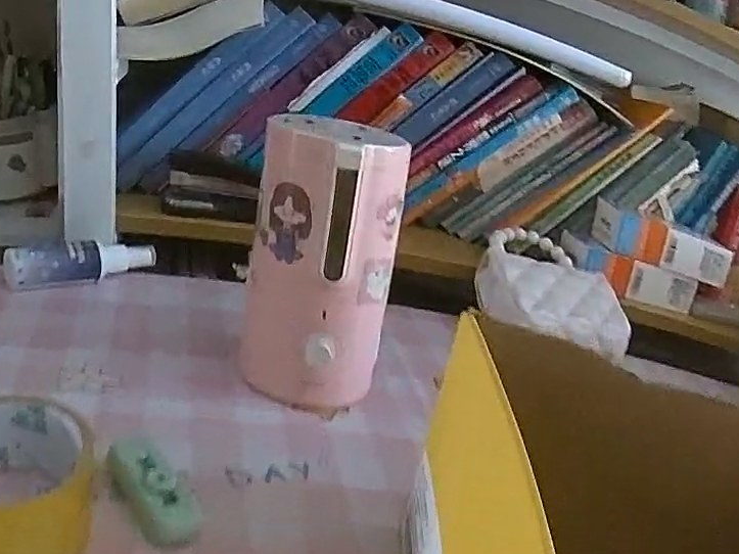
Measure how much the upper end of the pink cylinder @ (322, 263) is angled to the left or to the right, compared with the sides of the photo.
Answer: 7 deg right
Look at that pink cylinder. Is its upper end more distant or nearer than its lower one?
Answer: nearer
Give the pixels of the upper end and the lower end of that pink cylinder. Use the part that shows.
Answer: (337, 119) and (302, 407)
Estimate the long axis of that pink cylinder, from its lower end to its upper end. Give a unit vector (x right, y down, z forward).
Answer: x=0.17, y=-0.93, z=-0.33
